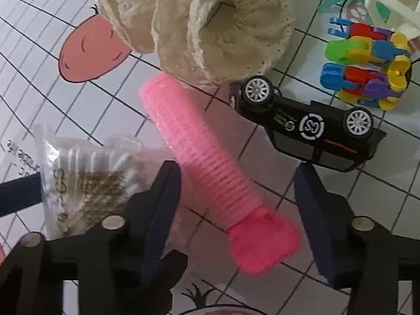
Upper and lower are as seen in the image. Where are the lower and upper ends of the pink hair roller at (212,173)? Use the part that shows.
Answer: (277,265) and (153,77)
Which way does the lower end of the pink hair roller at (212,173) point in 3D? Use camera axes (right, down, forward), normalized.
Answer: (0.53, 0.82, -0.20)
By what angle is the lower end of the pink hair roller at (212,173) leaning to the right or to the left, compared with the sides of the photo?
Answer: right by 33 deg
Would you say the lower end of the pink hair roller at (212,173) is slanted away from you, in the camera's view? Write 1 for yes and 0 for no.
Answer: 0
